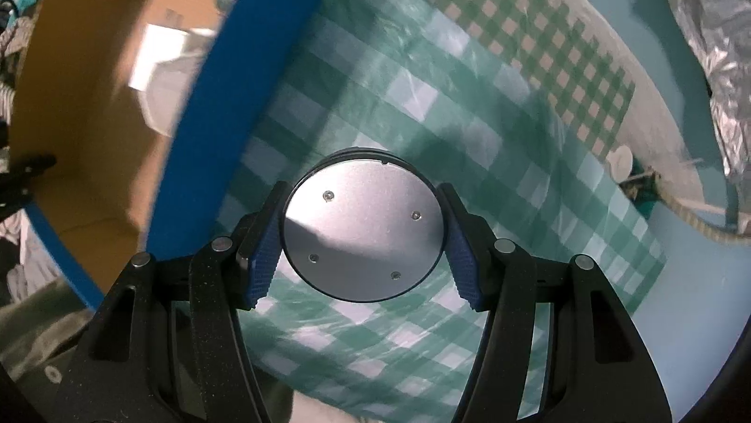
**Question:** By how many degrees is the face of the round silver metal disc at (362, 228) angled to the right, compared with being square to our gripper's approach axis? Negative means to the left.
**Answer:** 0

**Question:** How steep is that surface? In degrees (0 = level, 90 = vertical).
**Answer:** 2°

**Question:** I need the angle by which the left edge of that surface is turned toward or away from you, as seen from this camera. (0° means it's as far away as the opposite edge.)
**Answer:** 0°

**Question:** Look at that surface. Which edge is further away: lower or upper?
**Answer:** the lower edge

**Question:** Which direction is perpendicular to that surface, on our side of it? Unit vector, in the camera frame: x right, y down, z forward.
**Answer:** [0.04, 0.33, -0.94]

